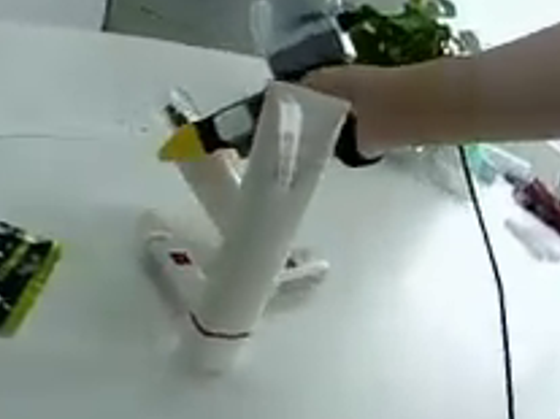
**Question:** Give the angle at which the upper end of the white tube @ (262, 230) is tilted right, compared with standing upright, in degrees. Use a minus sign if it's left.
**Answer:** -1

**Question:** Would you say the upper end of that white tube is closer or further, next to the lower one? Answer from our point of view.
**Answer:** Closer.

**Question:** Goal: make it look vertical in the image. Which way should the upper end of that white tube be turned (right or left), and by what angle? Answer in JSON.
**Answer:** {"turn": "left", "degrees": 22}

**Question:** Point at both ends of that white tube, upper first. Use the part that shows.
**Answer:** (313, 89) and (200, 367)

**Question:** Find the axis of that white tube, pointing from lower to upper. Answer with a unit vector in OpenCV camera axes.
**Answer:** [0.37, -0.87, -0.33]

